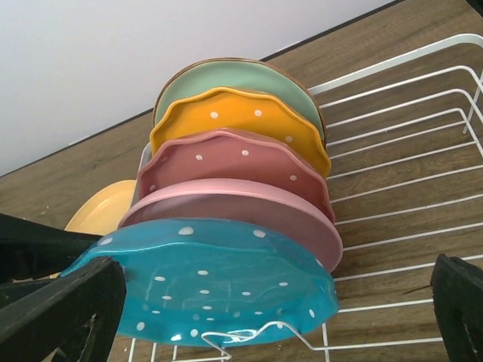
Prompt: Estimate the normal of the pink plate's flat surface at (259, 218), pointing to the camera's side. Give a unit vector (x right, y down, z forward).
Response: [-0.05, 0.72, -0.69]

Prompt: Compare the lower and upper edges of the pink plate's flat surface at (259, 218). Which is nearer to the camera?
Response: the upper edge

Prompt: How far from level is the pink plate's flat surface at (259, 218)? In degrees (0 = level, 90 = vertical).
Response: 80 deg

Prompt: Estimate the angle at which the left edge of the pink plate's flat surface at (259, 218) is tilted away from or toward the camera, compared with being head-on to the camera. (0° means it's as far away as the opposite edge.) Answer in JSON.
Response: {"direction": "away", "degrees": 1}

